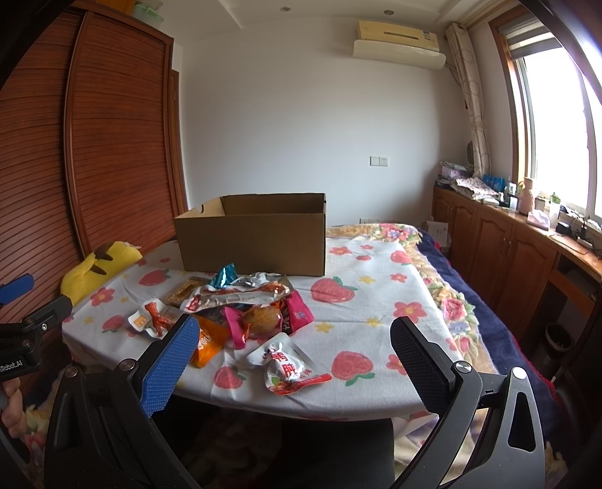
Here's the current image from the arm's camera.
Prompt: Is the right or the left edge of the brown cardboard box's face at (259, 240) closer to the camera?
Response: Right

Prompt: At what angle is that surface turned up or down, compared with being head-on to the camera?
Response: 23° down

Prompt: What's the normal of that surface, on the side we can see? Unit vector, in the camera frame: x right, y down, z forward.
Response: [-0.09, 0.40, -0.91]

